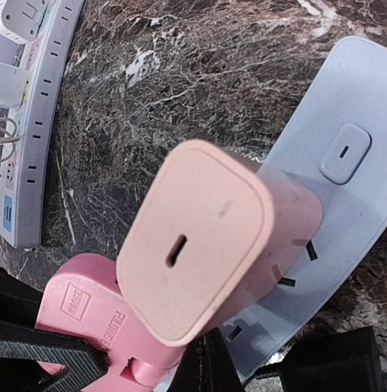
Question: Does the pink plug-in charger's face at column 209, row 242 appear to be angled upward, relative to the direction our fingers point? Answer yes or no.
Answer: Yes

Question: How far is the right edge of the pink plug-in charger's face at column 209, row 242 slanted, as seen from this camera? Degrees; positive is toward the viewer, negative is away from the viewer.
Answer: 33

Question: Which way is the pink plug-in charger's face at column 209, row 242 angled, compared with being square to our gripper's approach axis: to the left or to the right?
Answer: Left

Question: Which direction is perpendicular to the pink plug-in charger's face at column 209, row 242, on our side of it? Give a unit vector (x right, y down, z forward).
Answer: (-0.60, -0.05, -0.80)

